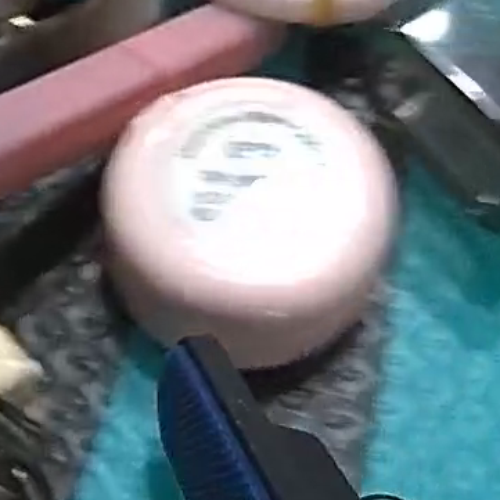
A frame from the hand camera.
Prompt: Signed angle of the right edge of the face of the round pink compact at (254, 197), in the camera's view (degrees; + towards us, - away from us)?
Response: -5

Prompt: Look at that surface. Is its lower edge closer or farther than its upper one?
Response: closer

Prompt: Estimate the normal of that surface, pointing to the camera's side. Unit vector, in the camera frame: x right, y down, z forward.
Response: (0.08, -0.51, -0.86)

